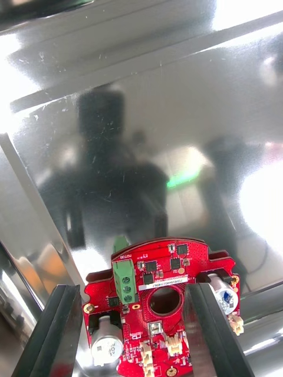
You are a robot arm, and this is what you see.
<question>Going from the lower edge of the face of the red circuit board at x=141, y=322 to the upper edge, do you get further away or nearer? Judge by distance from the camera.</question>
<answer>nearer</answer>
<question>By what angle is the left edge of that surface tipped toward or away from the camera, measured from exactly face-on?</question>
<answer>toward the camera by 12 deg</answer>
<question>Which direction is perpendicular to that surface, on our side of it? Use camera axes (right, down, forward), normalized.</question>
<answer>(0.16, 0.17, -0.97)</answer>
